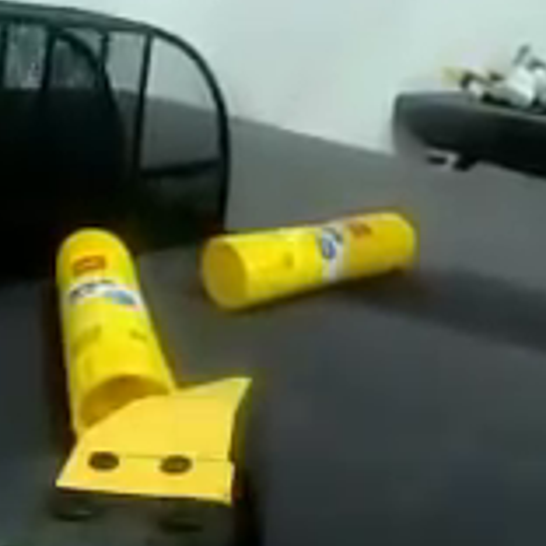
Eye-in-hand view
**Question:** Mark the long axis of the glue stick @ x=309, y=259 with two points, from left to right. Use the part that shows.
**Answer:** x=202, y=280 and x=415, y=235

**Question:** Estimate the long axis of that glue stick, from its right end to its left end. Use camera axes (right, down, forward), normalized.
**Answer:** [-0.75, 0.17, -0.64]

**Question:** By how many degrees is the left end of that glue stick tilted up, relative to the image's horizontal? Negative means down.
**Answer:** -12

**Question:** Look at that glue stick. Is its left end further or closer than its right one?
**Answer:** Closer

